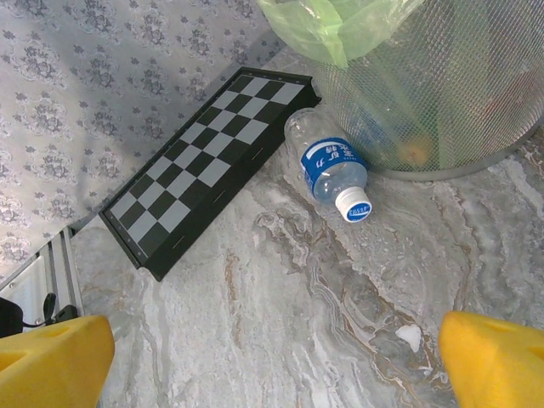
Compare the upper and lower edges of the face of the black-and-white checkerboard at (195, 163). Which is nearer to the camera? lower
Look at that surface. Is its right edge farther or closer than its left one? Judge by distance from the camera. closer
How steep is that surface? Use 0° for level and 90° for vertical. 0°
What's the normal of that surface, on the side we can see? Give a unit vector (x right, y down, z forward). [-0.44, -0.56, -0.71]
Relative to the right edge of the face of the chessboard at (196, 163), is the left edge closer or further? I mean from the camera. further
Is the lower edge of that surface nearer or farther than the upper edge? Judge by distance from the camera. nearer
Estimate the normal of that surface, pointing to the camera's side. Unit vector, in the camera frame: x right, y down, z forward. [-0.44, -0.55, -0.71]
